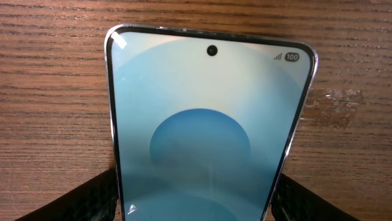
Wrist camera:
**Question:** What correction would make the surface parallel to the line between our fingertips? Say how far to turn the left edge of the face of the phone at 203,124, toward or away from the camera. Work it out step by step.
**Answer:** Normal (right, down, forward): (0.00, 0.39, -0.92)
Line between the fingertips: (1.00, 0.01, 0.00)
Result: Turn it away from the camera by 1°.

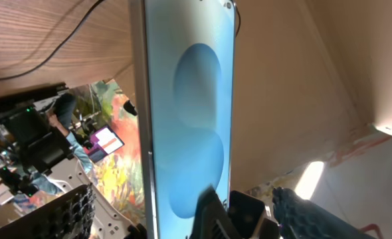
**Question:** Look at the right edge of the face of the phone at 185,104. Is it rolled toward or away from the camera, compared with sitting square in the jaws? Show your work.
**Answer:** Normal (right, down, forward): (0.76, 0.16, -0.63)
Line between the fingertips: (1.00, 0.01, 0.04)
Result: Away.

